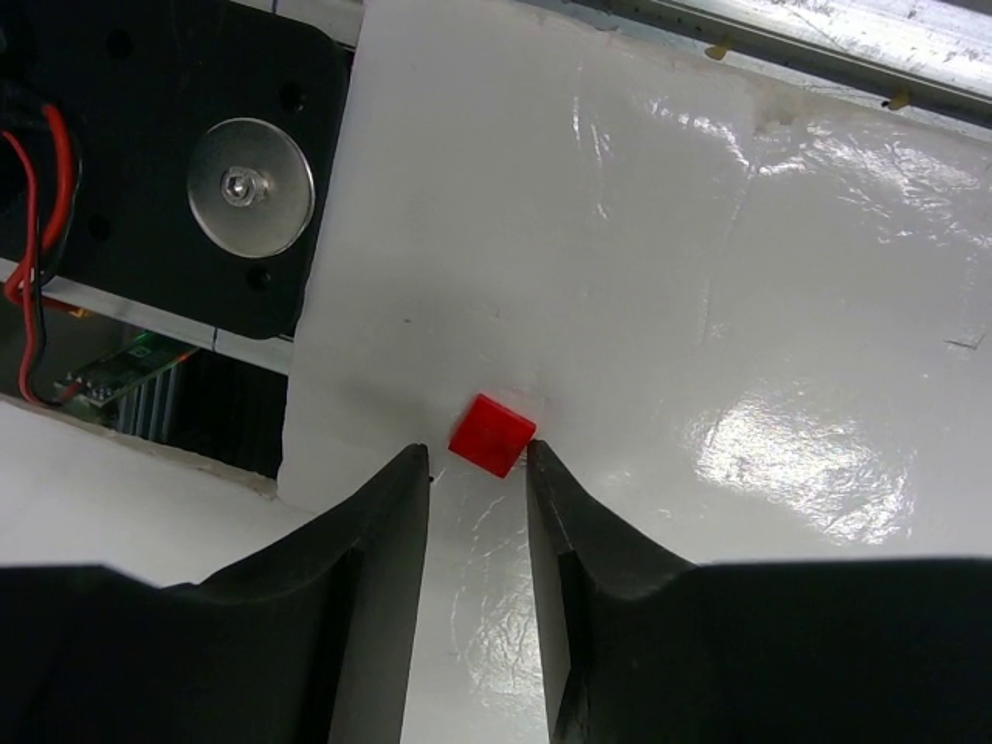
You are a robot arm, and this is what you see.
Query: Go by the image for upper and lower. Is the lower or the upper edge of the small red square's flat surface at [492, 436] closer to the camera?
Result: upper
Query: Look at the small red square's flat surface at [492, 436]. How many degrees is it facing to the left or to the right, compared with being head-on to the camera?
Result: 10° left
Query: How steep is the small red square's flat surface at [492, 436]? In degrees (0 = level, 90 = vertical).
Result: 3°
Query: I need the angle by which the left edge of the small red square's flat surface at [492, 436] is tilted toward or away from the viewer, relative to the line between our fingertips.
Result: 9° away
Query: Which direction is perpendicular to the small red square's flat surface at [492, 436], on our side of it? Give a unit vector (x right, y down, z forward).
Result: [-0.16, 0.31, -0.94]
